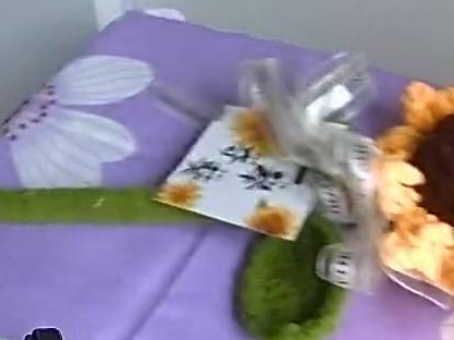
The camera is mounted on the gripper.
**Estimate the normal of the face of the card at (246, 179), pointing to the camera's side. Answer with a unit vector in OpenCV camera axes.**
(-0.05, -0.79, -0.61)

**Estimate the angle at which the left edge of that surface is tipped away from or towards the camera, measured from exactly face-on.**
away by 3°

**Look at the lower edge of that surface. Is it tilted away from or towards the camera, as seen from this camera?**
towards

